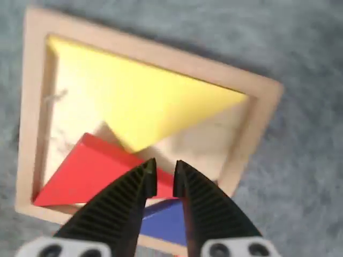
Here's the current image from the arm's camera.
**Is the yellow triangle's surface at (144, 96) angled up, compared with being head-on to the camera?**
No.

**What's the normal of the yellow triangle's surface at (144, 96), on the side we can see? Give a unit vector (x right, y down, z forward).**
[-0.04, 0.43, -0.90]

